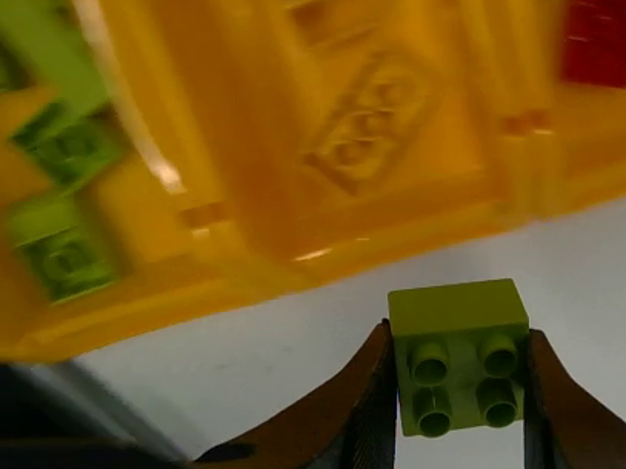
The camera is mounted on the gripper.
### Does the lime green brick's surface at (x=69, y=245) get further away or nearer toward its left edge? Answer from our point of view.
Further away.

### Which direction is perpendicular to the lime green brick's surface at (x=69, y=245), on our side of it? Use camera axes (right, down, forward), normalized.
(-0.15, 0.26, -0.95)

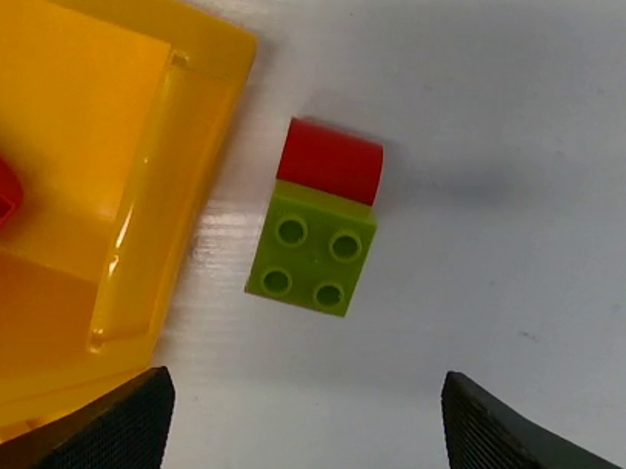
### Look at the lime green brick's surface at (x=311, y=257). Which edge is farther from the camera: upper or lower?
Lower.

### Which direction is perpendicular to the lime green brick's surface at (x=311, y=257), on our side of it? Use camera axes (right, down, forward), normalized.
(0.07, 0.32, -0.94)

